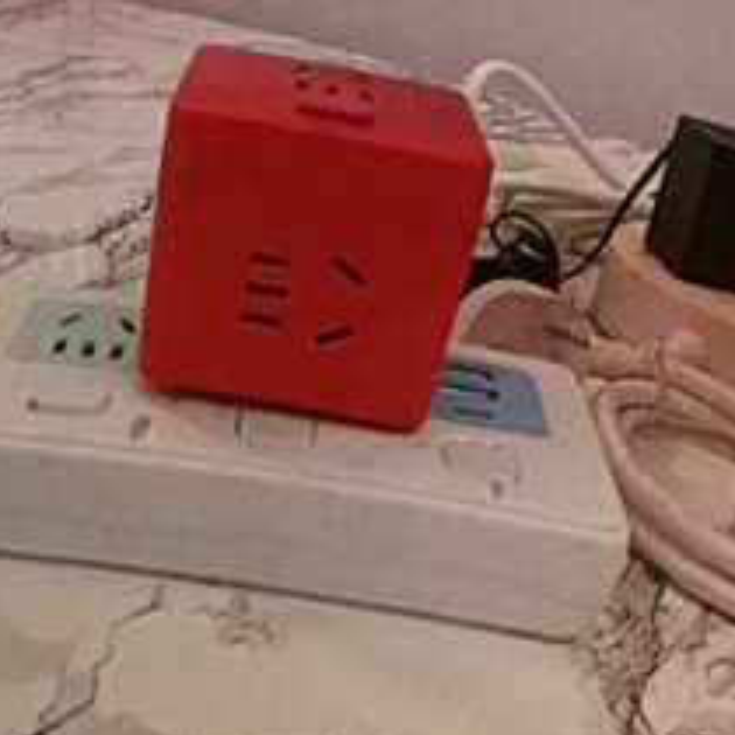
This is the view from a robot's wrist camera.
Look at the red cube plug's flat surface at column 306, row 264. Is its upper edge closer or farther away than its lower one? closer
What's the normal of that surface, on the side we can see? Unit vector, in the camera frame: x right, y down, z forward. x=0.02, y=0.49, z=-0.87
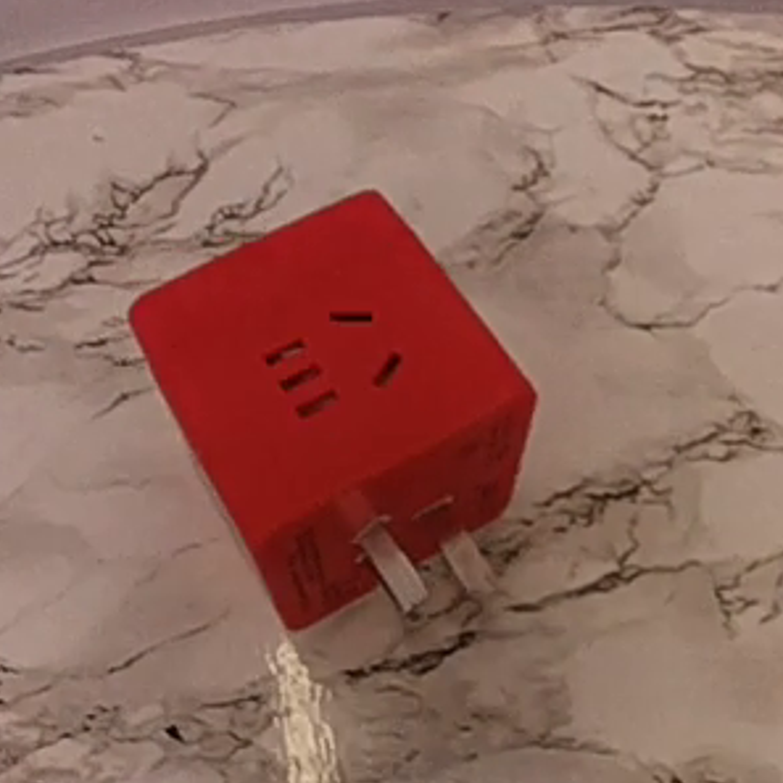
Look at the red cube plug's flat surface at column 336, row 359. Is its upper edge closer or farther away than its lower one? farther away
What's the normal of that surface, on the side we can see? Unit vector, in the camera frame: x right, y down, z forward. x=-0.03, y=-0.49, z=-0.87
